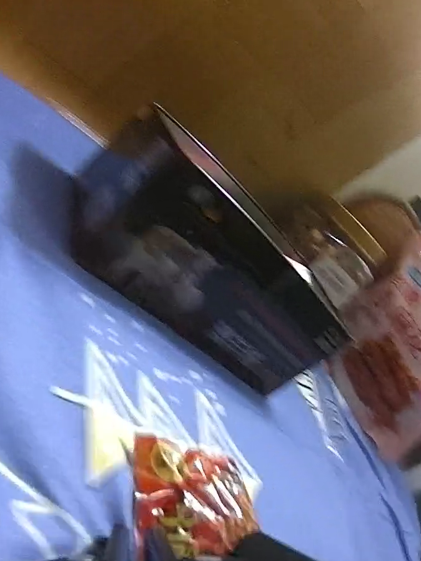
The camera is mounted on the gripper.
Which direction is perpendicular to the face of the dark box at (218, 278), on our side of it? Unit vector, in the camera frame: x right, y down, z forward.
x=0.25, y=0.57, z=-0.78

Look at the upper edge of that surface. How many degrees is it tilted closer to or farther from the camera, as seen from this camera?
36° closer

